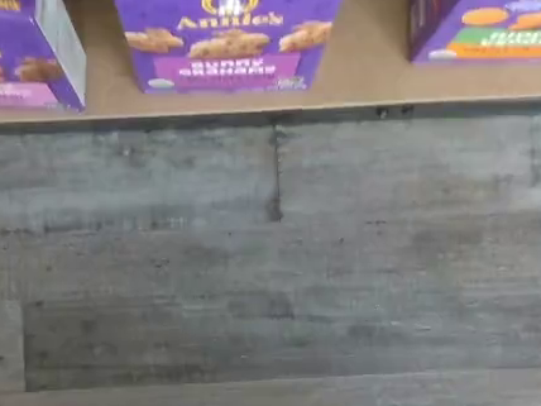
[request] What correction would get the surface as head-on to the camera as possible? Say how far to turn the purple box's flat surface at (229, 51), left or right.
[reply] turn it left by 5°
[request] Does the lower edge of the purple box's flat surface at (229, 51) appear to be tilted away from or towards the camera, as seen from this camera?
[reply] away from the camera
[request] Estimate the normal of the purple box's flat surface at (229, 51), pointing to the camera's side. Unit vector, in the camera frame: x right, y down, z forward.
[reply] x=0.03, y=0.98, z=-0.18
